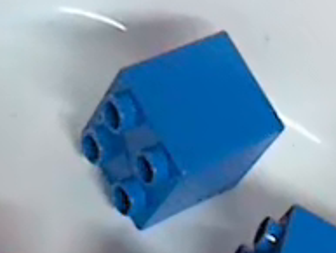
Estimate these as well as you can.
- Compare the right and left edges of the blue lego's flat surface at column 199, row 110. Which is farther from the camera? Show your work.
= Normal (right, down, forward): x=0.37, y=-0.48, z=-0.80
Result: right
